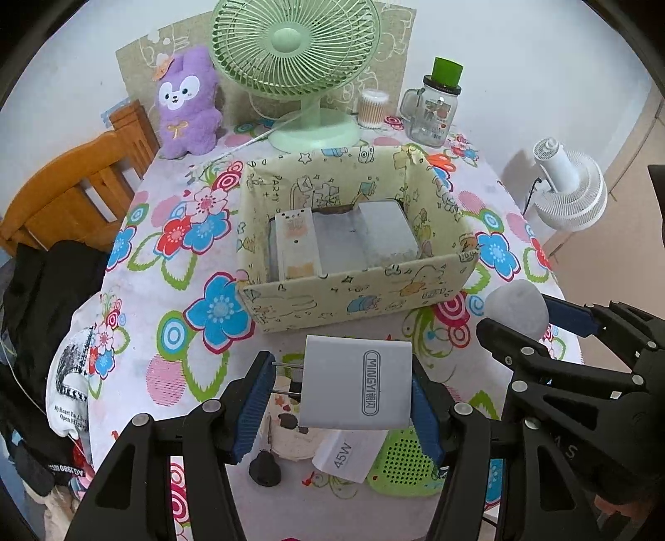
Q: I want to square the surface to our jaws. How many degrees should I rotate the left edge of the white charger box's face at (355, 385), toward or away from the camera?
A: Turn it away from the camera by 1°.
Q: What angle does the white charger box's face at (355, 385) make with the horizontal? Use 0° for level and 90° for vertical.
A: 4°.
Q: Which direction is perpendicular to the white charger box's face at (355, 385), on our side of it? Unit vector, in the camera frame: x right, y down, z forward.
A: (0.02, -0.45, -0.89)
